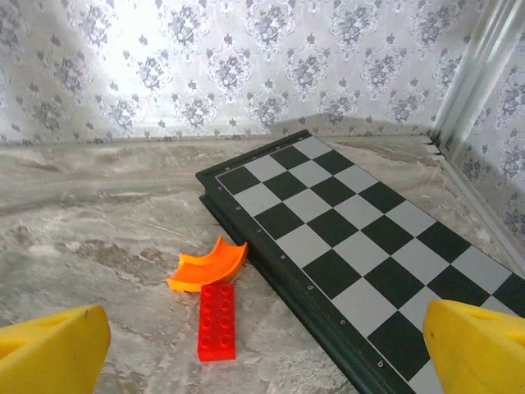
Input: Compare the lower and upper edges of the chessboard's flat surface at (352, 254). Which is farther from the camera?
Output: The upper edge
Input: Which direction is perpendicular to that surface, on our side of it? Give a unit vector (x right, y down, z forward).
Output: (0.01, -0.72, -0.69)
